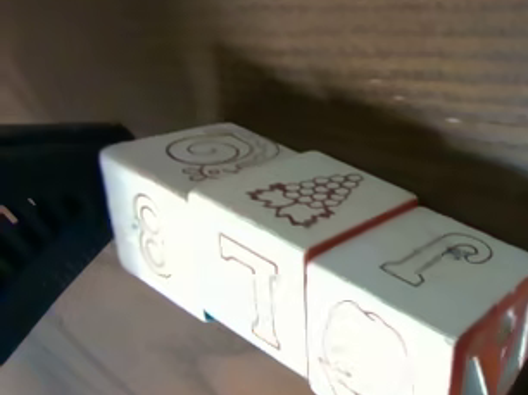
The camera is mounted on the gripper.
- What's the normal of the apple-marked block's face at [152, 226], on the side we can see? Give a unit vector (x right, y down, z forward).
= (-0.79, 0.28, -0.55)
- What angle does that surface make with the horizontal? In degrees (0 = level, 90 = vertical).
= 3 degrees
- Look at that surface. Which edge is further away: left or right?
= the left edge
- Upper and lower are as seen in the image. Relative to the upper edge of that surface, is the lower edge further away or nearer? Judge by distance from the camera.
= further away
